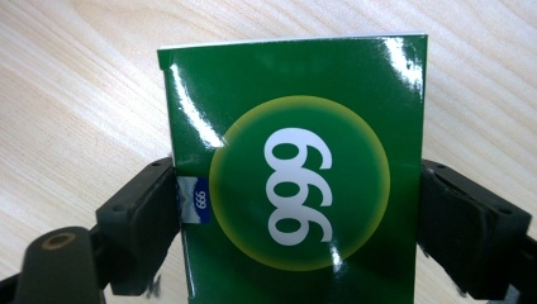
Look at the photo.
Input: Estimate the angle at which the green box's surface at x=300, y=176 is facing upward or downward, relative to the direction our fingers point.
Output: 5° up
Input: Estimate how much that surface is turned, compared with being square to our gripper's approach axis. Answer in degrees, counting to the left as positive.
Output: 4
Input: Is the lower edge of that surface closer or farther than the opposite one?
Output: farther
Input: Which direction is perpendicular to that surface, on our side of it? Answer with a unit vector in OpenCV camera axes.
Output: (-0.06, 0.21, -0.98)
